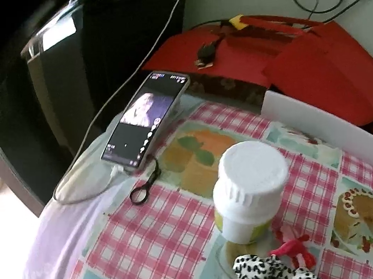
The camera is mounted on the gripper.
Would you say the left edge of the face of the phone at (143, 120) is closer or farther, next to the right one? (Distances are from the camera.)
farther
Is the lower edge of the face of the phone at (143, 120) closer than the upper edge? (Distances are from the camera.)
yes
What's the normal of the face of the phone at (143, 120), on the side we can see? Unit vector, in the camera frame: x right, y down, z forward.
[-0.17, -0.44, -0.88]
